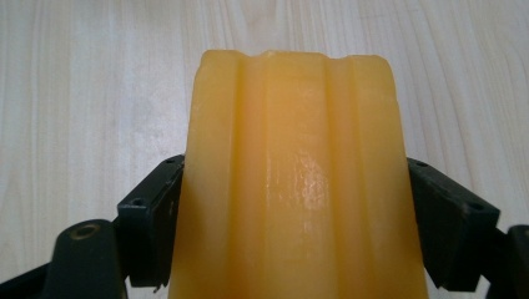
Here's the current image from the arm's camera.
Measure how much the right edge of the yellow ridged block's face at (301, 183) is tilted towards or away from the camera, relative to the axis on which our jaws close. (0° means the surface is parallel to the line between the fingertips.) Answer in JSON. {"direction": "towards", "degrees": 1}
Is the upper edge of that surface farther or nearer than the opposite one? farther
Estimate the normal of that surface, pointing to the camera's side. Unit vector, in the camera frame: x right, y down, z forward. (-0.01, -0.27, -0.96)
